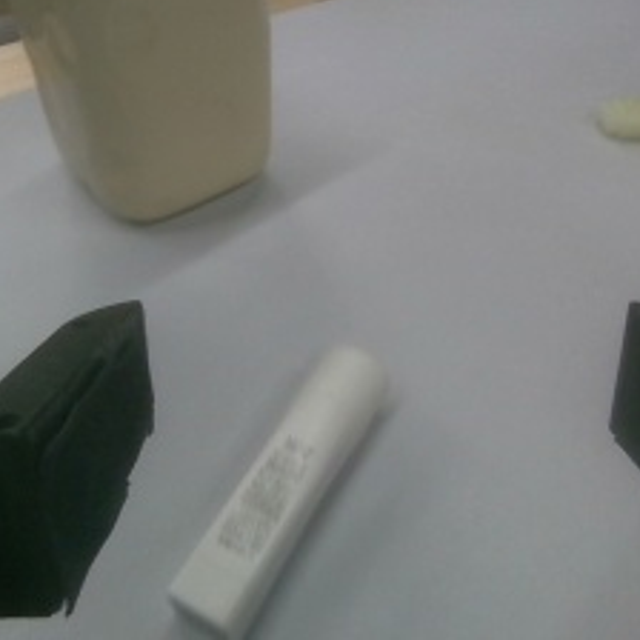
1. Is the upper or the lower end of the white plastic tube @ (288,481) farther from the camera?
Upper.
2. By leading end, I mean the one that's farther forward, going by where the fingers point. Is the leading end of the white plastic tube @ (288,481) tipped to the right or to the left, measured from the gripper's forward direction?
Right.
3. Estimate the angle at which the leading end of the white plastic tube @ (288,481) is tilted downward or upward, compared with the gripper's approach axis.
Up by 30°.
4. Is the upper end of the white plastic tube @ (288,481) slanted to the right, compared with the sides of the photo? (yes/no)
Yes.
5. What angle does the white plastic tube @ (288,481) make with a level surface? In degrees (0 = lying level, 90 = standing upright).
1°.
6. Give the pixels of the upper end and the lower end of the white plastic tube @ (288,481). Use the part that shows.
(366,354) and (199,625)
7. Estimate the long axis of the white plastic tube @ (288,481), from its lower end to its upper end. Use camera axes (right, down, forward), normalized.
x=0.47, y=-0.67, z=0.57
